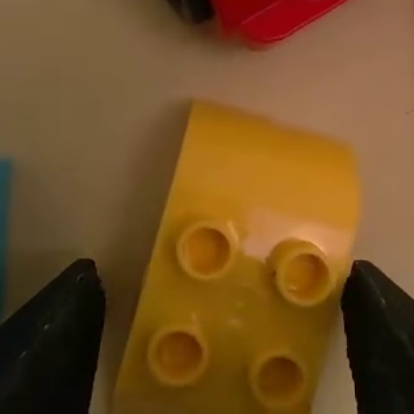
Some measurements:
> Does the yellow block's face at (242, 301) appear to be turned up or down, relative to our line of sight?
down
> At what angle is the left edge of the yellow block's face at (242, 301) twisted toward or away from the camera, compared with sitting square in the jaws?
toward by 4°
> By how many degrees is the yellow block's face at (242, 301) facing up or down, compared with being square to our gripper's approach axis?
up by 32°
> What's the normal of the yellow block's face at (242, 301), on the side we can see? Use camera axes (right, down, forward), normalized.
[0.04, 0.10, -0.99]
